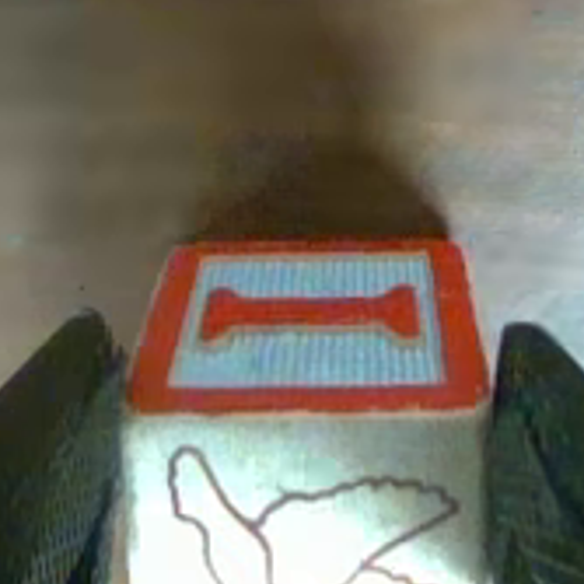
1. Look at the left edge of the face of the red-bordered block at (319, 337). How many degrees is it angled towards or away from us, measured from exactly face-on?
0 degrees
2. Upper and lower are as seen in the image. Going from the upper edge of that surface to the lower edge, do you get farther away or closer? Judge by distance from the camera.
Closer
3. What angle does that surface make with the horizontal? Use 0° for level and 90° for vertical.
89 degrees
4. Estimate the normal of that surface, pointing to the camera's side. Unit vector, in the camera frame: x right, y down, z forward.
(-0.01, -0.87, -0.50)
